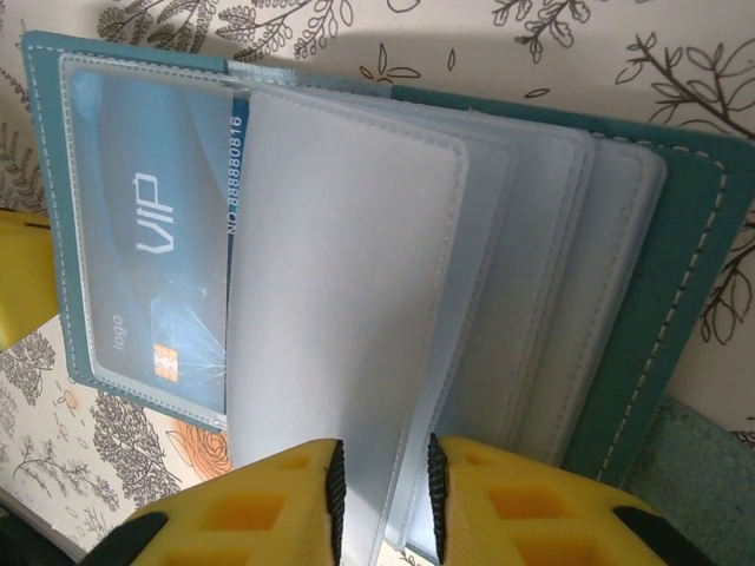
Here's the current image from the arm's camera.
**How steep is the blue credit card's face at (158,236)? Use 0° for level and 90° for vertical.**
10°

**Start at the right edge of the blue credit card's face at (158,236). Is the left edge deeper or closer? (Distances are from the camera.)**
Deeper

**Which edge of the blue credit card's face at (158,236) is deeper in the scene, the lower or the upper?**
Lower

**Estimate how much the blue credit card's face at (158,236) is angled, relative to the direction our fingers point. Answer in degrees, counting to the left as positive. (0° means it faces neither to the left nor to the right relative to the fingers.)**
21

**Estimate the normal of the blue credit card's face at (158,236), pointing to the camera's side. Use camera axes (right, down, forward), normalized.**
(-0.36, 0.30, -0.88)

